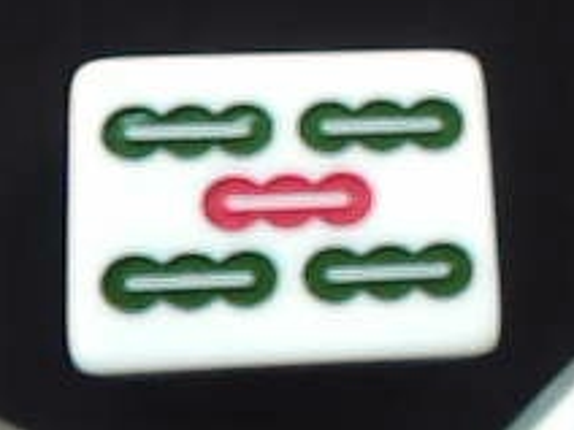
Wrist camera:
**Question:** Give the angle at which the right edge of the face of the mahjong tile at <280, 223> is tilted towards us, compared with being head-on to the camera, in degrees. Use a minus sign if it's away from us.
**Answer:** 1

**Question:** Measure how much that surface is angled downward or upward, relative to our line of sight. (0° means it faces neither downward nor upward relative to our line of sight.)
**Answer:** 9° up.

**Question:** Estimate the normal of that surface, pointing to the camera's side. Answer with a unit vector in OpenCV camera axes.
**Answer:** (-0.02, -0.17, -0.99)

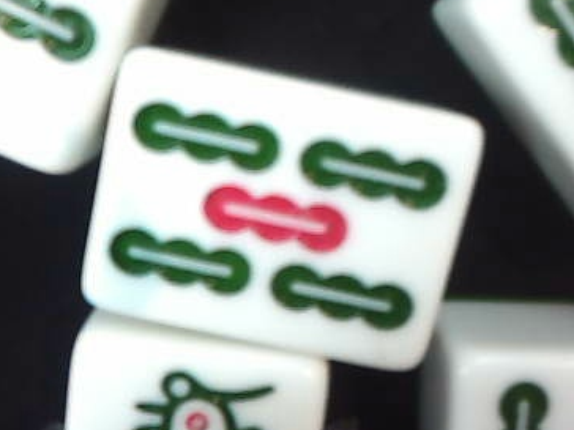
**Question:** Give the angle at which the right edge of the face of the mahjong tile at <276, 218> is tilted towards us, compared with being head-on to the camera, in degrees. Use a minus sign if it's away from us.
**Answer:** 0

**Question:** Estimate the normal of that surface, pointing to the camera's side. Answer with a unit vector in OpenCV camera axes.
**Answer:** (0.02, 0.24, -0.97)

